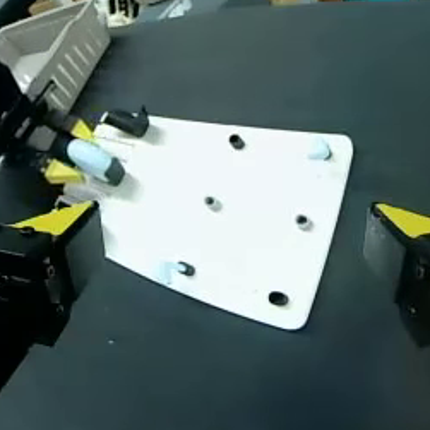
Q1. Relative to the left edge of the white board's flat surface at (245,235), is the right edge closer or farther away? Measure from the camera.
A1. closer

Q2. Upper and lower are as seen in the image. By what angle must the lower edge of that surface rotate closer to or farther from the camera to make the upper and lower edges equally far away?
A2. turn it 18° farther from the camera

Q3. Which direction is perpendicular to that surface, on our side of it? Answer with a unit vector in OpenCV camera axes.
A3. [-0.43, -0.34, -0.84]

